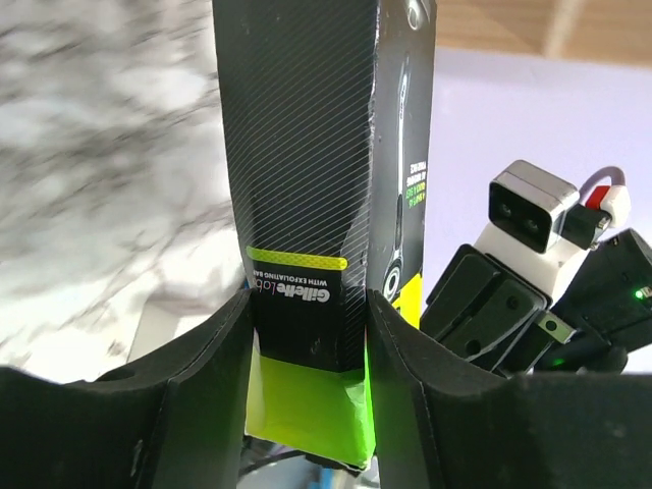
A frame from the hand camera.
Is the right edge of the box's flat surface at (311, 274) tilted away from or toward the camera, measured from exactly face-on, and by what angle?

toward the camera by 18°

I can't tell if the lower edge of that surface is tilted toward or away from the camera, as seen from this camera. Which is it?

away from the camera

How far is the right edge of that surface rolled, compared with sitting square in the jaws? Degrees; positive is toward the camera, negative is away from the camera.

15

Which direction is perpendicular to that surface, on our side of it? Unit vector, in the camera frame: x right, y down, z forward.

x=-0.26, y=0.23, z=-0.94

